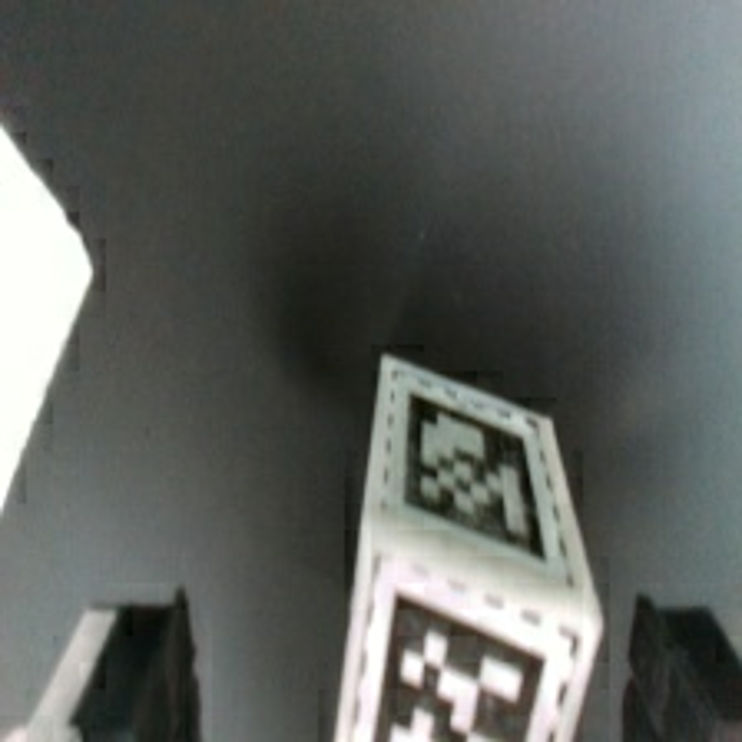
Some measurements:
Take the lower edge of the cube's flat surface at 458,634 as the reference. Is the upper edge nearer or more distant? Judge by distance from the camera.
nearer
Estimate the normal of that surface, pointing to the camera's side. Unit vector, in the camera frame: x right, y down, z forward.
x=-0.12, y=0.39, z=-0.91
